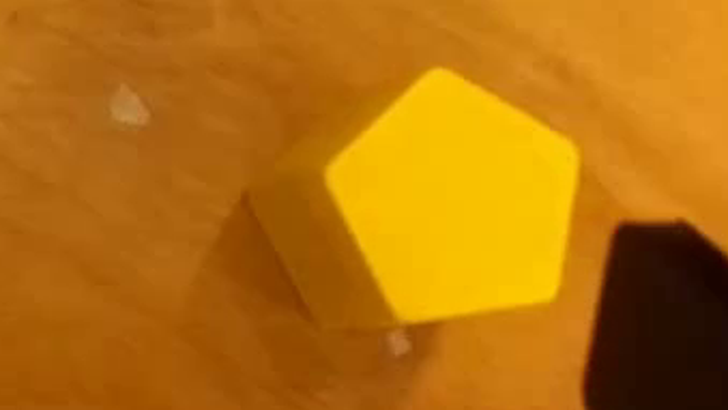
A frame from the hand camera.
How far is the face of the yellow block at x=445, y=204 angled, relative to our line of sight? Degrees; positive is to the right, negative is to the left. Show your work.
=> Normal (right, down, forward): (0.31, -0.10, -0.94)
Result: 21
